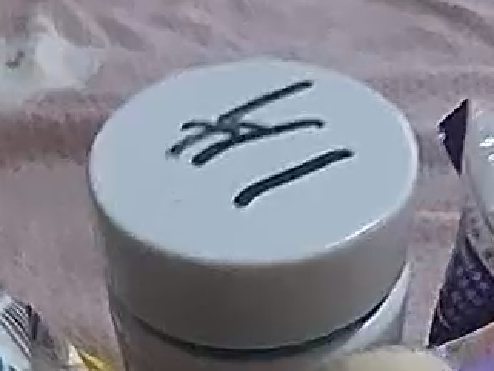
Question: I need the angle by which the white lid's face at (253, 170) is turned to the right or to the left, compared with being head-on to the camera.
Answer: left by 4 degrees

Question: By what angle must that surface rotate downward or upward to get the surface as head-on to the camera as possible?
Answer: turn it down by 50 degrees

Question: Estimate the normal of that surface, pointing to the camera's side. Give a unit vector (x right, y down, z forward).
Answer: x=-0.05, y=-0.76, z=-0.65

